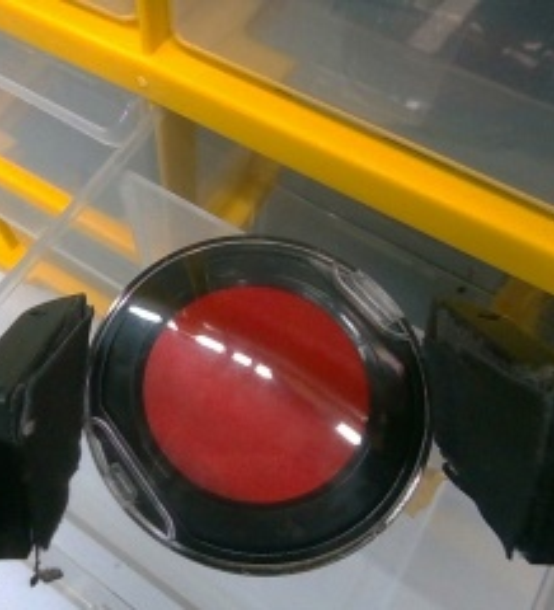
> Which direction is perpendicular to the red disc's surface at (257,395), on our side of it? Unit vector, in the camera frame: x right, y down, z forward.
(0.09, -0.50, -0.86)
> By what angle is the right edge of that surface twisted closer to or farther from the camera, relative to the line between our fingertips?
2 degrees closer
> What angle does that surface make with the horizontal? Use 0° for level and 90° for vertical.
5 degrees
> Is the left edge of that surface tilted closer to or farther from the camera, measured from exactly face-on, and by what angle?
4 degrees closer
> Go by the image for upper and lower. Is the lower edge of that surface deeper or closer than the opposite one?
Closer
